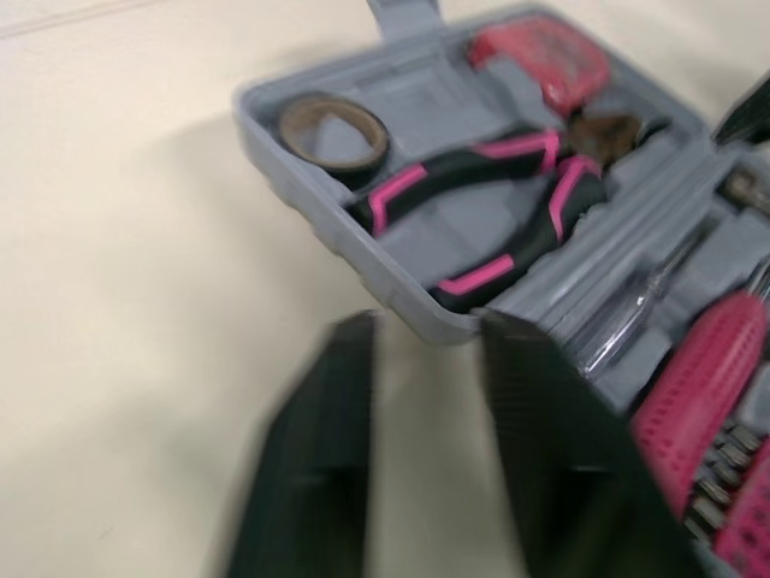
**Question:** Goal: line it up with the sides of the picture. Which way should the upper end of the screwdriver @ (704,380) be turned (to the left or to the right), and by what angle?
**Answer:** turn it 28 degrees left

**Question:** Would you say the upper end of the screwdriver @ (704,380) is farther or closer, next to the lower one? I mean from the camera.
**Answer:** farther

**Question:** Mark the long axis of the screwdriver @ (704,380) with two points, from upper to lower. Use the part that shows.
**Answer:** (769,258) and (643,496)

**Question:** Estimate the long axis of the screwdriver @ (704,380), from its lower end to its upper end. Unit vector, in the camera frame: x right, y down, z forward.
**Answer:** [0.68, -0.55, 0.48]

